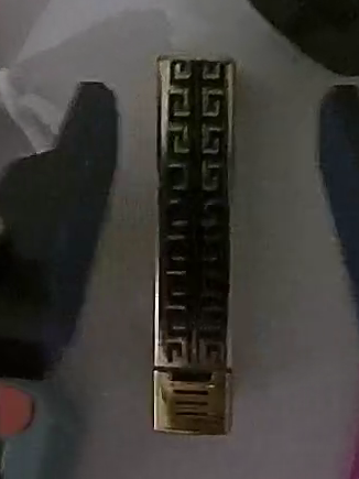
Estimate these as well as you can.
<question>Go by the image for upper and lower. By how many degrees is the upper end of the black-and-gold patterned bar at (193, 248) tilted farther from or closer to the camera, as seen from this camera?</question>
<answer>closer by 11°</answer>
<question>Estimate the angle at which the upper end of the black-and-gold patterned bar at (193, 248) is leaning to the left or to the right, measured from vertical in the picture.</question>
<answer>0°</answer>
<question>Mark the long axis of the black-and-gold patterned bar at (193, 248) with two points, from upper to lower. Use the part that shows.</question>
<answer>(195, 56) and (192, 436)</answer>
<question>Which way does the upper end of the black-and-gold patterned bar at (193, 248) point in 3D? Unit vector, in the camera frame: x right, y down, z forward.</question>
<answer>[0.01, -0.99, -0.17]</answer>
